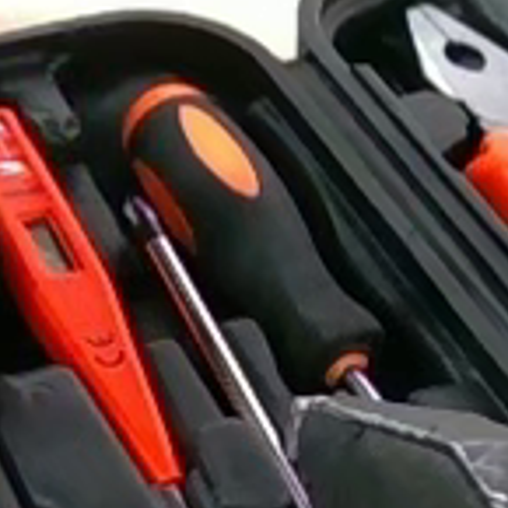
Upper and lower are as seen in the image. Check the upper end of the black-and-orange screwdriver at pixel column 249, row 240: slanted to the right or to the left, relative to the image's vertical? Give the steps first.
Ends: upper column 132, row 83; lower column 367, row 400
Result: Left
